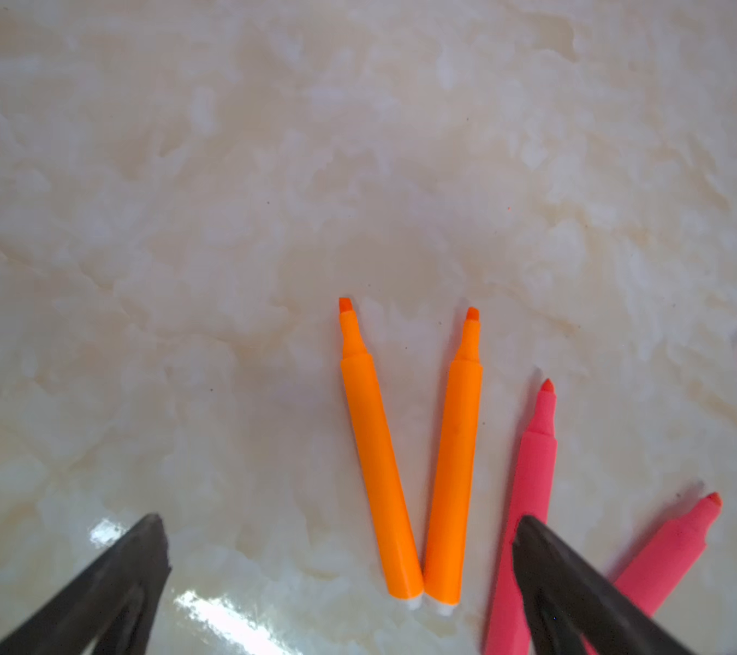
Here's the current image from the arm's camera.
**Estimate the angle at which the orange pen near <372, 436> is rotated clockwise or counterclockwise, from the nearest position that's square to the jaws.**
counterclockwise by 15°

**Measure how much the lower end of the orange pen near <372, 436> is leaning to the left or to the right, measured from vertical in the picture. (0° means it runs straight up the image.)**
to the right by 12°

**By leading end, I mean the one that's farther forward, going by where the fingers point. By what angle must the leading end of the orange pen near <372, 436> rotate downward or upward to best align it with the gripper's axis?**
turn it downward by 57°

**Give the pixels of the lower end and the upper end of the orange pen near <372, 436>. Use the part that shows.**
<408, 609> and <342, 297>

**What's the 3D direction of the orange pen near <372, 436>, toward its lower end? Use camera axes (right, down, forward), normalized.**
[0.23, 0.97, -0.09]

